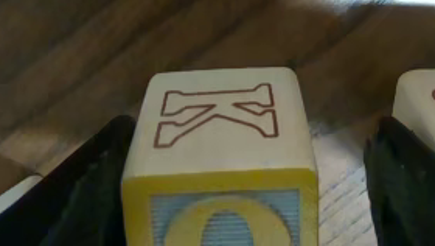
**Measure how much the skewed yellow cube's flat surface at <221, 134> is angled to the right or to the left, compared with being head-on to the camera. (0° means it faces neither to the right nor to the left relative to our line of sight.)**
To the left by 6°

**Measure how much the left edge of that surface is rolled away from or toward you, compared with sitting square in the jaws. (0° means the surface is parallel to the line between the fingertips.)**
Away from me by 3°

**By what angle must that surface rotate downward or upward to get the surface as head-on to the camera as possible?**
Turn it downward by 55°

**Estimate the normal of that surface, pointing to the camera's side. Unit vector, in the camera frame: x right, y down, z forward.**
(-0.07, -0.83, -0.56)

